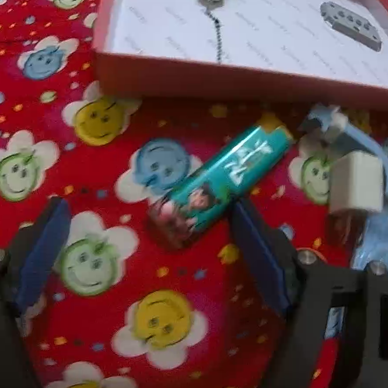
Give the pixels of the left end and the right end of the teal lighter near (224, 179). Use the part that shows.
(161, 231) and (283, 123)

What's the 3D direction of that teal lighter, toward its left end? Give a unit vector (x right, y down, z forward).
(-0.75, 0.62, -0.25)

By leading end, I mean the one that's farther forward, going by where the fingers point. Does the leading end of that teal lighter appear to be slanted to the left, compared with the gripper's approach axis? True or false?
false

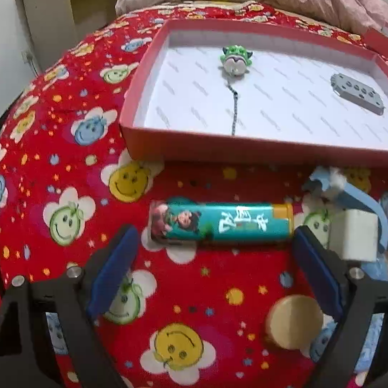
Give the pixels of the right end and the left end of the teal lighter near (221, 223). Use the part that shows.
(293, 222) and (149, 220)

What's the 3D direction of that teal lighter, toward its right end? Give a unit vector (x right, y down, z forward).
(1.00, 0.03, -0.07)

